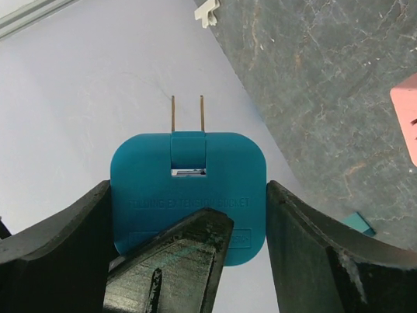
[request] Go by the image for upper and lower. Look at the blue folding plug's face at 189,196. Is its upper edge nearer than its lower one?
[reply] Yep
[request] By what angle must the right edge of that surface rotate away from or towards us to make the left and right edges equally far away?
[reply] 0°
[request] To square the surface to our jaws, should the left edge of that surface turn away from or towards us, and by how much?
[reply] Turn it away from us by 1°
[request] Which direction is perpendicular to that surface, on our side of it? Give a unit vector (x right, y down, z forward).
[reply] (0.05, 0.08, -1.00)
